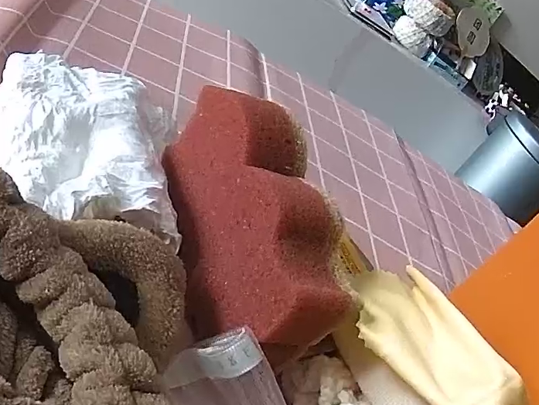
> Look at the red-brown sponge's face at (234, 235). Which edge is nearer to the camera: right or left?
right
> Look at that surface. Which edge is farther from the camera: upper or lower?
upper
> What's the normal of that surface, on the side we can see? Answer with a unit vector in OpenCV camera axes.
[-0.76, -0.17, -0.63]
